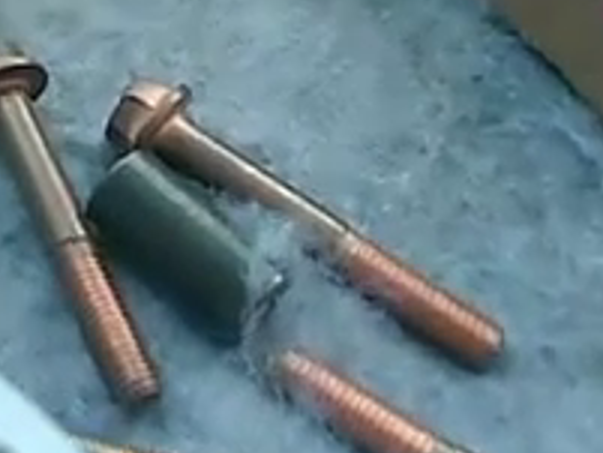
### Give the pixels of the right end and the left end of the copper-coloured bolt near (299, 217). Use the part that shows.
(499, 354) and (122, 95)

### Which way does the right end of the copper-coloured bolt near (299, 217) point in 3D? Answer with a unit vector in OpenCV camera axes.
(0.81, 0.58, -0.02)

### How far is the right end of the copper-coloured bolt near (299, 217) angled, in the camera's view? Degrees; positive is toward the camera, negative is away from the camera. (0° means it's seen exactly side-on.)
1

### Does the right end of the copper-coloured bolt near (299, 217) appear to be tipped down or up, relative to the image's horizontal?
down

